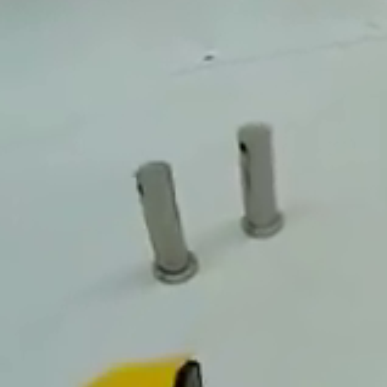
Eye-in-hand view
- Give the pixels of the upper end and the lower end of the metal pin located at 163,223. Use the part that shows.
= 150,163 and 179,282
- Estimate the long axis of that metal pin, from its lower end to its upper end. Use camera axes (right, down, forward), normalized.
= x=-0.14, y=-0.81, z=-0.57
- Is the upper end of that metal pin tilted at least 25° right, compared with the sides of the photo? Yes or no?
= No
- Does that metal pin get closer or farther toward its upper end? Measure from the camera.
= Closer
